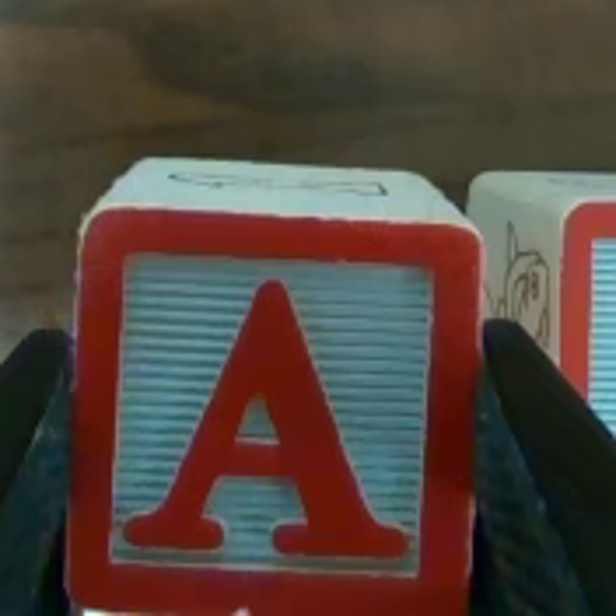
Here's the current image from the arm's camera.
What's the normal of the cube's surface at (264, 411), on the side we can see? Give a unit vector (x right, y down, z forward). x=0.10, y=0.13, z=-0.99
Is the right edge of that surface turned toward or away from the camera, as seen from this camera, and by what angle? 4 degrees away
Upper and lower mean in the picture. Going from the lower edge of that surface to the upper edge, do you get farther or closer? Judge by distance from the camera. closer
